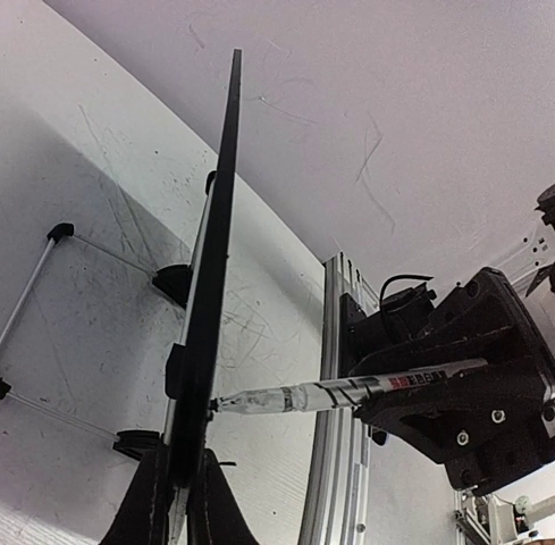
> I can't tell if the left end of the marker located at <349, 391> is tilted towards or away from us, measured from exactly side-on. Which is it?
towards
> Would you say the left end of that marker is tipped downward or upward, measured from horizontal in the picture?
down
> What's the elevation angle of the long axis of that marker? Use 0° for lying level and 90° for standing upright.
38°
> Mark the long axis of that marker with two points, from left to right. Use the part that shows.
<211, 408> and <486, 360>
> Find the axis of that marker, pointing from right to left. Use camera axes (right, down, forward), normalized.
[-0.95, 0.05, -0.30]
